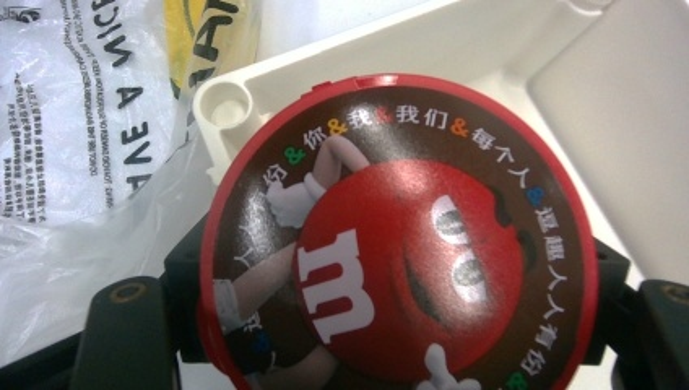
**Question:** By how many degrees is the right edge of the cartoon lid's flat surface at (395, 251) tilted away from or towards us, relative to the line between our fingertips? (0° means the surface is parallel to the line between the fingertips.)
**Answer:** 0 deg

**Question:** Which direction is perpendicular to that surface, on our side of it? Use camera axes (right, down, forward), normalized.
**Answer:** [0.02, -0.10, -0.99]

